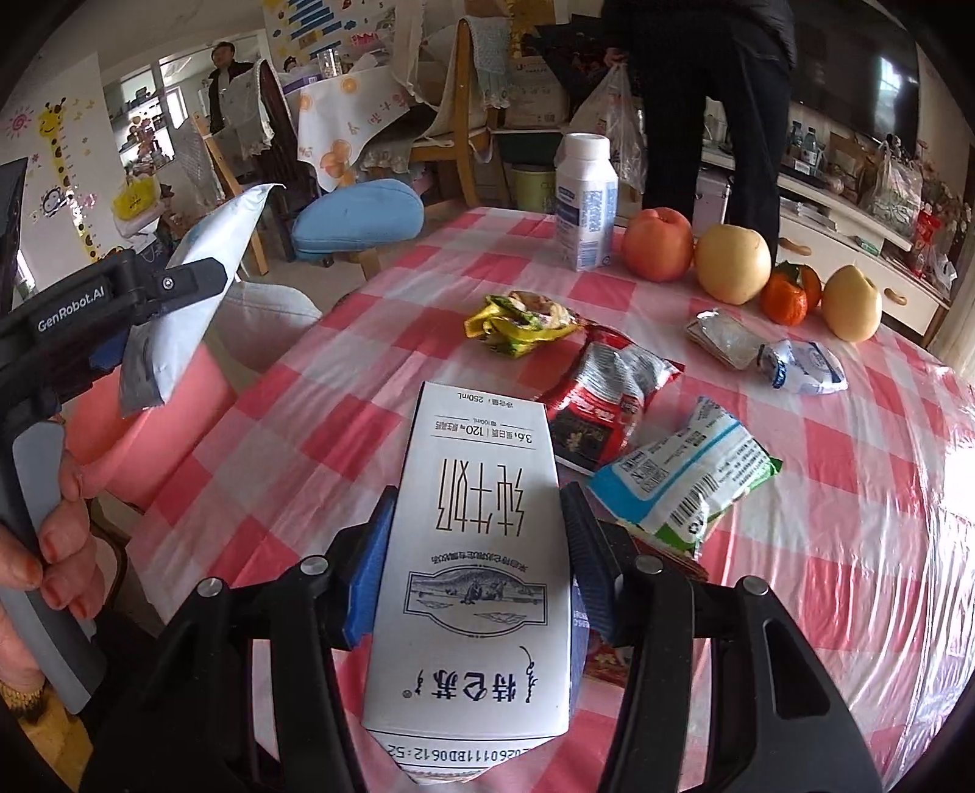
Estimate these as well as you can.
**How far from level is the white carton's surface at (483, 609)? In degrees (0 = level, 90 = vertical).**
14°

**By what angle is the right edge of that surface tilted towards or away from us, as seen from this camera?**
away from us by 6°

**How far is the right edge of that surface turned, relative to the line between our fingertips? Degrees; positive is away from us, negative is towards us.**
5

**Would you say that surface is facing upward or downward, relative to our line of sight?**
upward

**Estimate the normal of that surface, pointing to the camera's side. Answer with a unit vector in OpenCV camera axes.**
x=0.10, y=-0.76, z=-0.64

